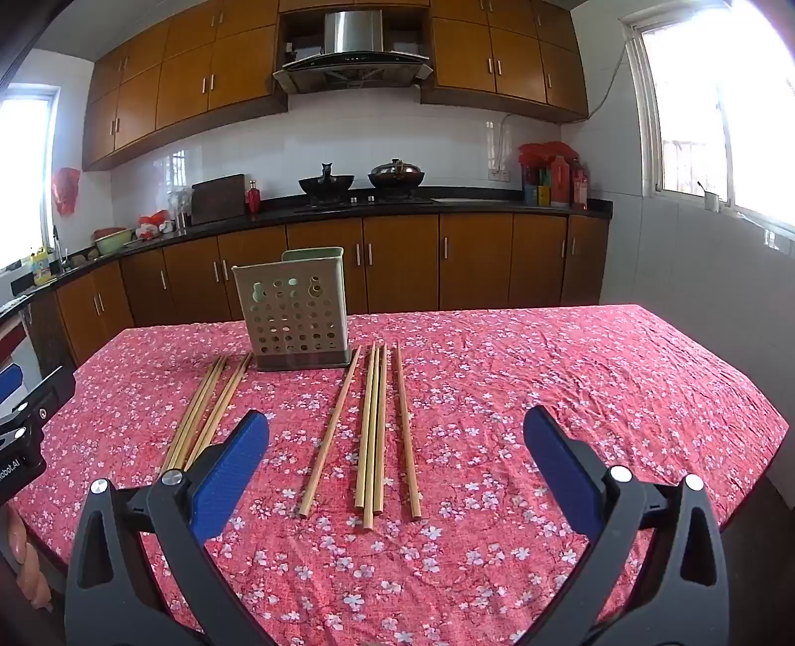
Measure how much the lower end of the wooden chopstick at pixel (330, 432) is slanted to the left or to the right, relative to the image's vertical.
19 deg left
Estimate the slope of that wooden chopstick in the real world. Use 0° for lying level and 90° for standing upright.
0 deg
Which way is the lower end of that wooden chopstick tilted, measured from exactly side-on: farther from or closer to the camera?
closer
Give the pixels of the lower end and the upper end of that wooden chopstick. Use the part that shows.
(302, 517) and (360, 346)
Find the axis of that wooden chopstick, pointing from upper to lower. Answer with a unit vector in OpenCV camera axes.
(-0.07, 0.42, -0.91)
